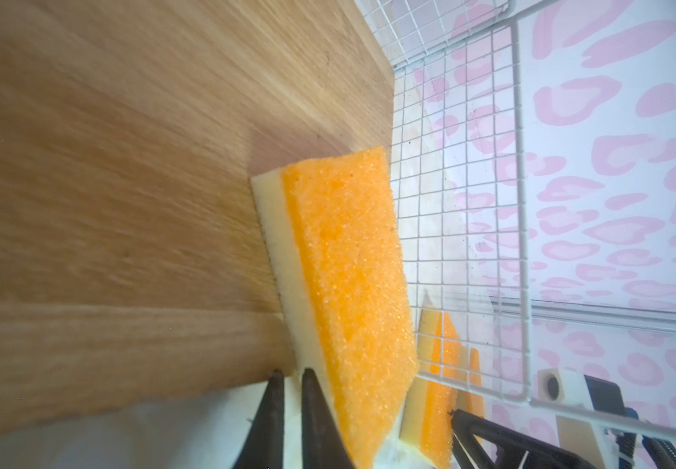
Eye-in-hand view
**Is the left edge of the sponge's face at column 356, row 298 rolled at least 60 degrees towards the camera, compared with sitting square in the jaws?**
No

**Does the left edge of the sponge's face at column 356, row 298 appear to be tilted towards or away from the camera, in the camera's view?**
Towards

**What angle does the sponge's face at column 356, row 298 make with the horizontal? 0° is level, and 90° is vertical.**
4 degrees

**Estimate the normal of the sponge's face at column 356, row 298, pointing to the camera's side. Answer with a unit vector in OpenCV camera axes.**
[0.82, -0.10, -0.57]

